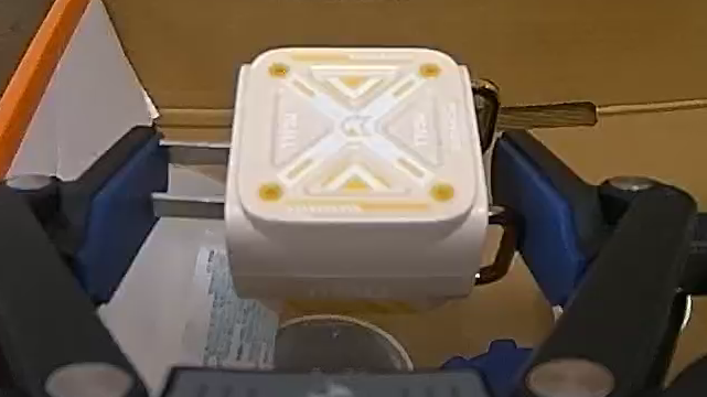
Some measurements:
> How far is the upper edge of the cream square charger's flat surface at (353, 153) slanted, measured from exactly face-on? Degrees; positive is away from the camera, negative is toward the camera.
39
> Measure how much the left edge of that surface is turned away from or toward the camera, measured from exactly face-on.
0°
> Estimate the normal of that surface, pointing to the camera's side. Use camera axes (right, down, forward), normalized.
[0.00, -0.59, -0.81]
